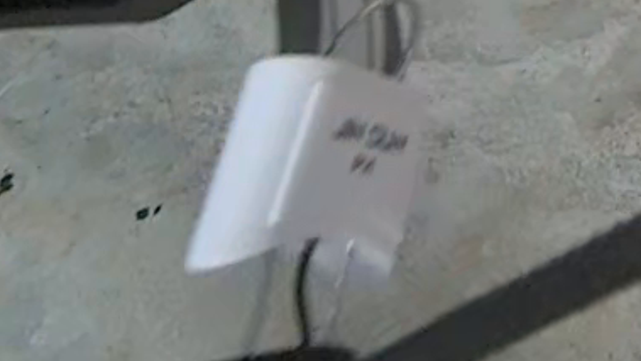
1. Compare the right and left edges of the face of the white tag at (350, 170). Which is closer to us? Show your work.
Normal (right, down, forward): [0.78, 0.11, -0.62]
Result: Left
